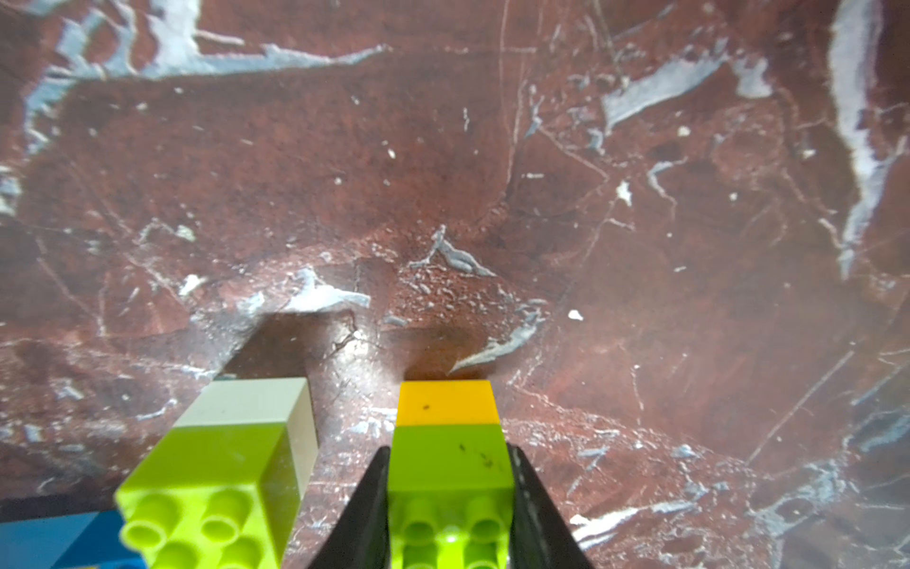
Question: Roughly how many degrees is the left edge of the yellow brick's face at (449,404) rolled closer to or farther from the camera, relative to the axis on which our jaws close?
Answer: 0°.

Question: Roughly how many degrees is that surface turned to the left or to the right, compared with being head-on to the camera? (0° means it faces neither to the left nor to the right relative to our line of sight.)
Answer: Right by 1°.

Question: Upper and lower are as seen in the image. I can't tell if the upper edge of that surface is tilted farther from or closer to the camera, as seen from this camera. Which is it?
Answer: Farther.

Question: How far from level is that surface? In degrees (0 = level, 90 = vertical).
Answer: 86°.

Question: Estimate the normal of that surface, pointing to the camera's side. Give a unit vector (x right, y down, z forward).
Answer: [0.02, -0.95, -0.31]

